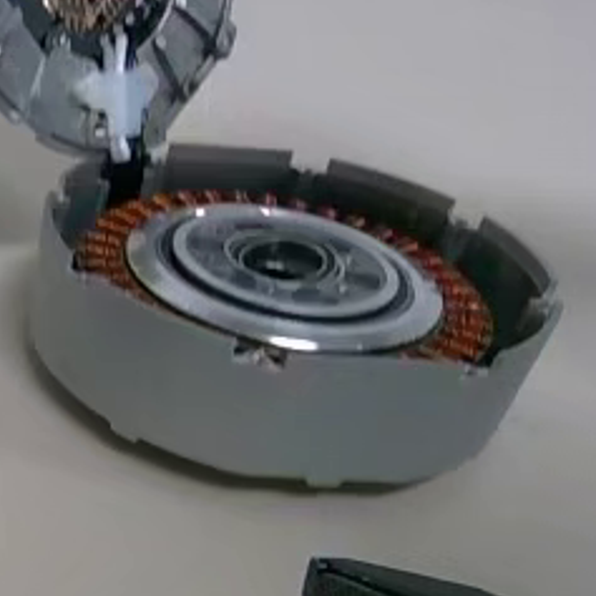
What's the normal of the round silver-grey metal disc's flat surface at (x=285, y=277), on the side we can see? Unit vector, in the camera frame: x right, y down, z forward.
x=0.24, y=-0.86, z=-0.45
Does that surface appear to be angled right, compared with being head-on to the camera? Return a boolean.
True
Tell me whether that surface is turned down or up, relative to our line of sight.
Up
